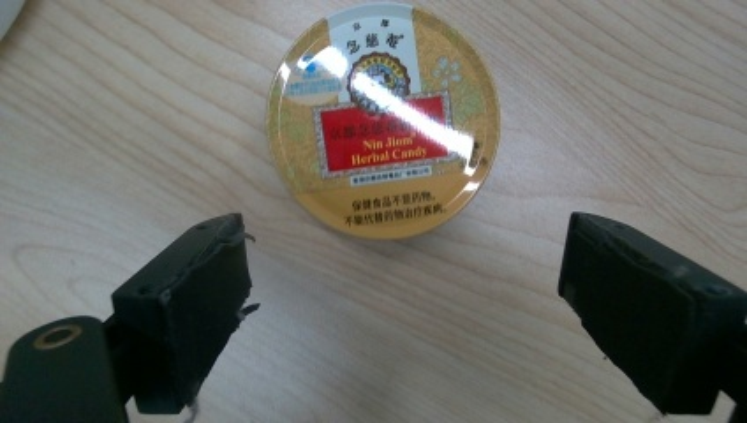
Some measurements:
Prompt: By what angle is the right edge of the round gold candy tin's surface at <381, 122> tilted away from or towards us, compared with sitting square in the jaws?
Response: Away from us by 3 degrees.

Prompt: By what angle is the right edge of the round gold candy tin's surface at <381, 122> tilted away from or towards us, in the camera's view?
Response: Away from us by 4 degrees.

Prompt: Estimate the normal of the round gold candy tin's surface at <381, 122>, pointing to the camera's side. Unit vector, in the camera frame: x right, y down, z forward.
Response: x=0.06, y=0.07, z=-1.00

